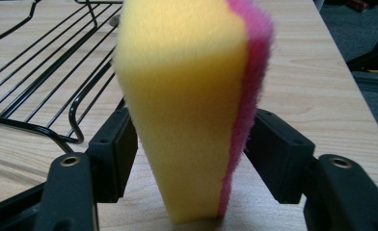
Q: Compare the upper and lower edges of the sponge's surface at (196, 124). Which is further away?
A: the lower edge
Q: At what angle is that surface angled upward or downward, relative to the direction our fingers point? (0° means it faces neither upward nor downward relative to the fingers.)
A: downward by 30°
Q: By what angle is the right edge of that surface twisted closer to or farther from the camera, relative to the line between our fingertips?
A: farther from the camera by 2°
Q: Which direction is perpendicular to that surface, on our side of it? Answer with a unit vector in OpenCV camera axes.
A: (0.08, 0.75, -0.66)
